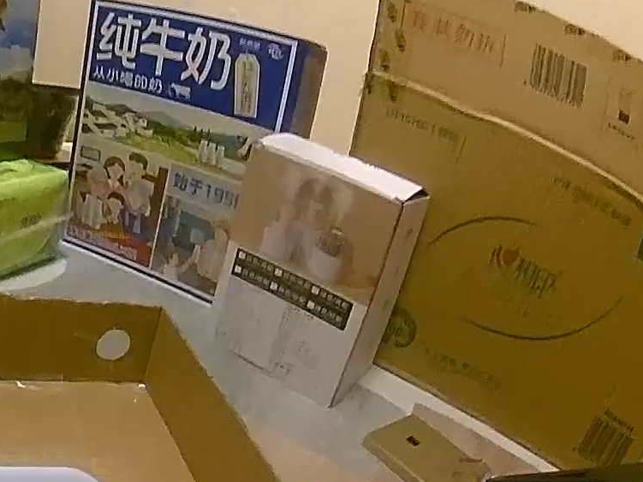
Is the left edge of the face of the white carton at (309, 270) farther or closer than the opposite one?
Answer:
farther
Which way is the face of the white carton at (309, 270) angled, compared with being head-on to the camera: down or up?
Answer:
down
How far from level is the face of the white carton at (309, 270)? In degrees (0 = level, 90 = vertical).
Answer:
90°
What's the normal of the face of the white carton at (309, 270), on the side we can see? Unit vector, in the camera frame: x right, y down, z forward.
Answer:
x=-0.32, y=0.12, z=-0.94
